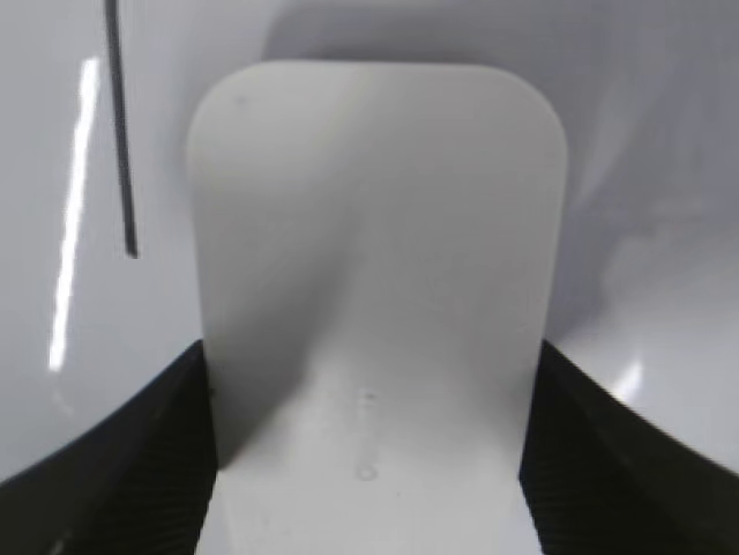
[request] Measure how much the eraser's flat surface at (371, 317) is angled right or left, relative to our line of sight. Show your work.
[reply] Normal (right, down, forward): (-0.02, 0.39, -0.92)
Result: 1° left
